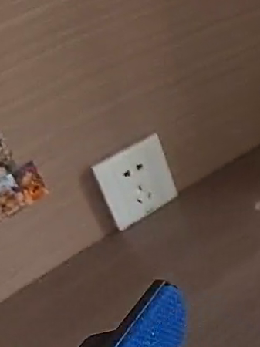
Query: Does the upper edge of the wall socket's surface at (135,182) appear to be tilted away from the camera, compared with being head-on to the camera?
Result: no
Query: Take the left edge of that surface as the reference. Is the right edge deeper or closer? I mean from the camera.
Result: deeper
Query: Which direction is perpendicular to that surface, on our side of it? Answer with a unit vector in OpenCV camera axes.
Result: [0.38, 0.28, -0.88]
